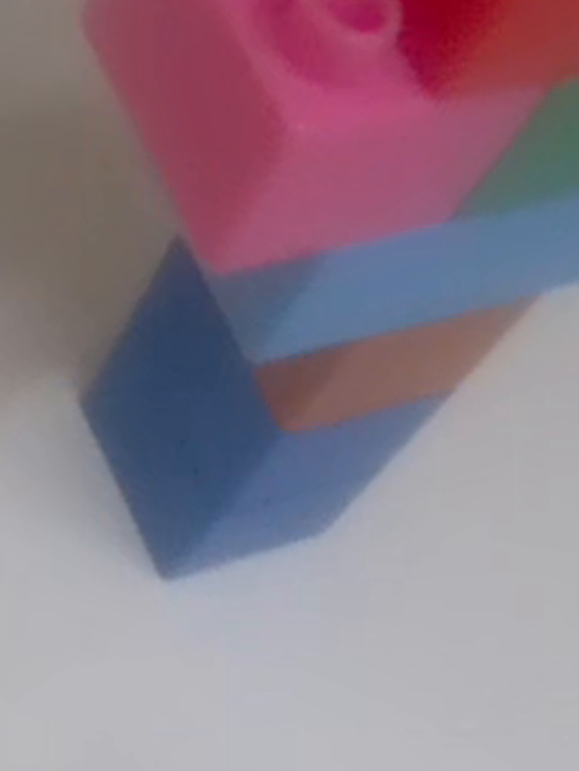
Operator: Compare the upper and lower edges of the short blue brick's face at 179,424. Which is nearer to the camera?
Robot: The upper edge.
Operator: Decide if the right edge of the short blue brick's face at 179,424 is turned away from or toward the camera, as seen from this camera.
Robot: Toward the camera.
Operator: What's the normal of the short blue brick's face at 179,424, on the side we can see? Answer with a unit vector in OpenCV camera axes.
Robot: [-0.71, 0.17, -0.69]
